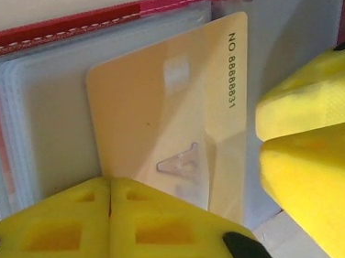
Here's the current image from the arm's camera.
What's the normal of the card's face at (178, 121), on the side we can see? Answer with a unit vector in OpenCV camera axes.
(0.67, 0.37, -0.65)
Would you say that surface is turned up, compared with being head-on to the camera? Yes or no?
No.
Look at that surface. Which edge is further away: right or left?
The right edge.
